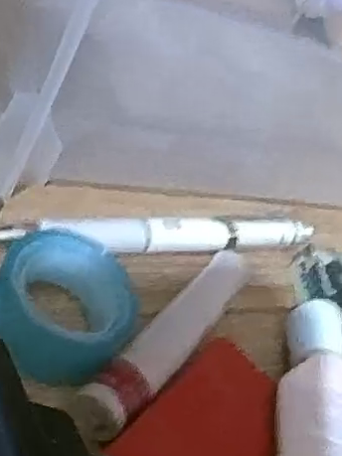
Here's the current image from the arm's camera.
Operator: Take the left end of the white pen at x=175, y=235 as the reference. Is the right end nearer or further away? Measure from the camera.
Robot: Further away.
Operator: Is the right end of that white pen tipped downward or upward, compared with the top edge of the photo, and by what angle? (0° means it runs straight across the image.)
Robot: Down by 1 degree.
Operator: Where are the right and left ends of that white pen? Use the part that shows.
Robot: x=312, y=235 and x=36, y=233
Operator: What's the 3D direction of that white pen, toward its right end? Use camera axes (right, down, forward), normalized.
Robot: x=0.77, y=0.02, z=0.64
